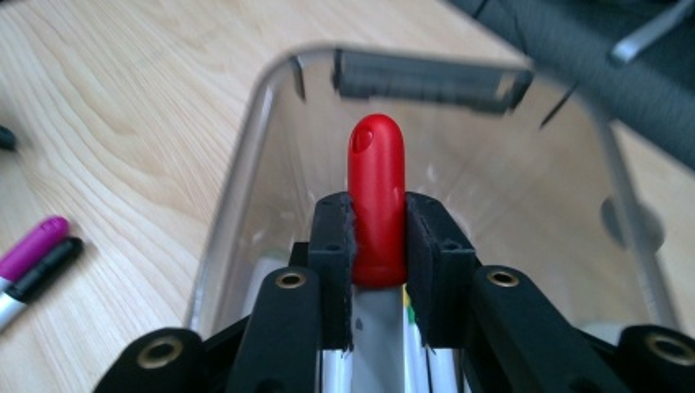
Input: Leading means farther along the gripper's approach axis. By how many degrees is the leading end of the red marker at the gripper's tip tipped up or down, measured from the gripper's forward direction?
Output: up by 57 degrees
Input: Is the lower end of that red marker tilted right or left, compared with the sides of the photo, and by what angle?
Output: 0 degrees
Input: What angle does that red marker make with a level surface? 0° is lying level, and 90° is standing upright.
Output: 12 degrees
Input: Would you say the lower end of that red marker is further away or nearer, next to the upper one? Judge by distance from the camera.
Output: nearer
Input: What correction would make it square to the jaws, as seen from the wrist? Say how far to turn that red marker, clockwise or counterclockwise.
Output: turn it counterclockwise by 1 degree
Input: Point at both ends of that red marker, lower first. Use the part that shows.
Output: <380, 287> and <379, 115>
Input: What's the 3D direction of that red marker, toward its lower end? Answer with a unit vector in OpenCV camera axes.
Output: x=-0.02, y=0.97, z=-0.26
